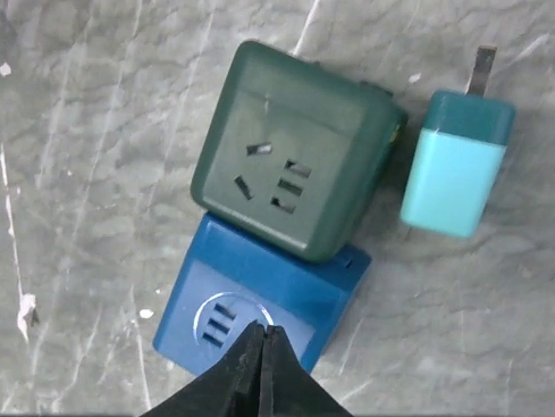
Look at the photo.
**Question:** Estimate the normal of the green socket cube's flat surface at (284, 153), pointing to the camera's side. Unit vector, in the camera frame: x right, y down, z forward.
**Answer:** [-0.27, 0.10, -0.96]

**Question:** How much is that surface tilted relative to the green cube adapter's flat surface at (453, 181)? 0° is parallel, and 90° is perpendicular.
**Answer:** 6 degrees

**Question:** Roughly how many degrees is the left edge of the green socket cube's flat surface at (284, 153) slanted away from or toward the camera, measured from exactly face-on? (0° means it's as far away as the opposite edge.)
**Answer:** away from the camera by 15 degrees

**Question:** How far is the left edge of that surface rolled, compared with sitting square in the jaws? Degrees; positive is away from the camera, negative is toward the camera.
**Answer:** 15

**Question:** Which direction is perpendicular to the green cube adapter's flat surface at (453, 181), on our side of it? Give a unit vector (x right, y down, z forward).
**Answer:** [-0.28, 0.21, -0.94]

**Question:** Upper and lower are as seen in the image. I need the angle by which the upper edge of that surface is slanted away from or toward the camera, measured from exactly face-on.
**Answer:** toward the camera by 9 degrees

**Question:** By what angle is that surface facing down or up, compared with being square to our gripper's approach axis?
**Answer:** up by 30 degrees

